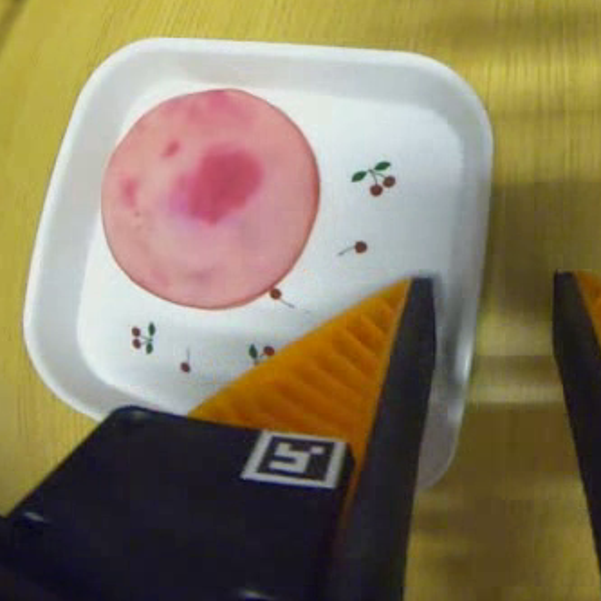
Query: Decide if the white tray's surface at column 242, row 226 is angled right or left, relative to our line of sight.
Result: left
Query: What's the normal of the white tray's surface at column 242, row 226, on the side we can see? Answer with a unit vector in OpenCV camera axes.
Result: x=-0.38, y=0.03, z=-0.92
